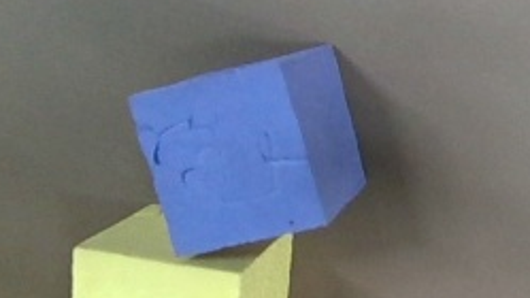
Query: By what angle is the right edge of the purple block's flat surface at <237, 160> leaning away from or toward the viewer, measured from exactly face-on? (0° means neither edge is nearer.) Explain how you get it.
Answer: Normal (right, down, forward): [-0.36, 0.20, -0.91]
Result: 24° toward the viewer
